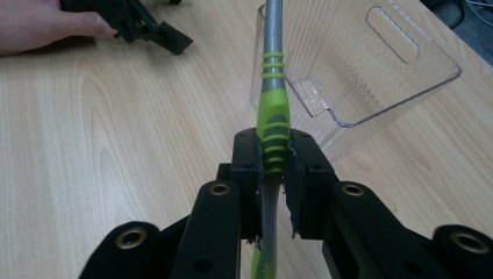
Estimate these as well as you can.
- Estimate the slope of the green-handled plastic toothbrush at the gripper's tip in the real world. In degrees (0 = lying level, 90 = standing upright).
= 33°
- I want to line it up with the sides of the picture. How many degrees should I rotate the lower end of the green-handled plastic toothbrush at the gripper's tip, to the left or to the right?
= turn it right by 1°
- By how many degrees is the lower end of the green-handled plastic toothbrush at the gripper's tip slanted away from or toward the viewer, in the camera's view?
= away by 7°
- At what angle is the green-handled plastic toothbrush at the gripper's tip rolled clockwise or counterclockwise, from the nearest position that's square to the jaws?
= 0°
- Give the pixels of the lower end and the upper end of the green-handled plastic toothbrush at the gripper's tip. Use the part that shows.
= <269, 278> and <276, 0>
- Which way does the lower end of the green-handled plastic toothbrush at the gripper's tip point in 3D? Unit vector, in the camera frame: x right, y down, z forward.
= (-0.01, 1.00, 0.10)
